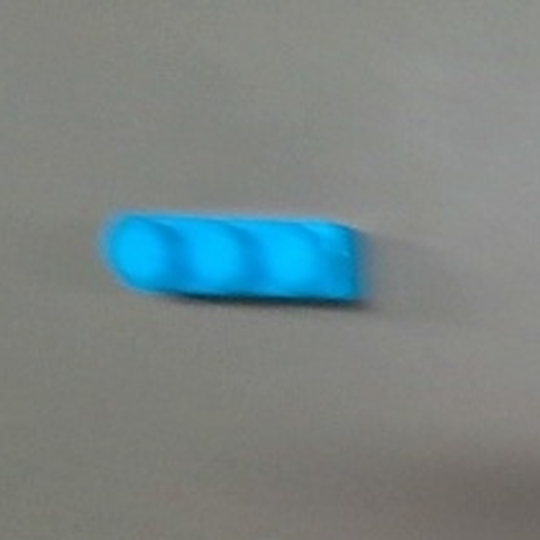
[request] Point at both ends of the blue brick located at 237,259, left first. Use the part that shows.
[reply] 102,252 and 361,265
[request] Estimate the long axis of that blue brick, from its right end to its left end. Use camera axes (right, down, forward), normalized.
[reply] x=-0.96, y=0.01, z=0.27
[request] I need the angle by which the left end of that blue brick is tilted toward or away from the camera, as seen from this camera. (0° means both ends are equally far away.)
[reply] 18 degrees away
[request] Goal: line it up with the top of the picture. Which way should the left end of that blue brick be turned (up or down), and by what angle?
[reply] turn it 3 degrees down
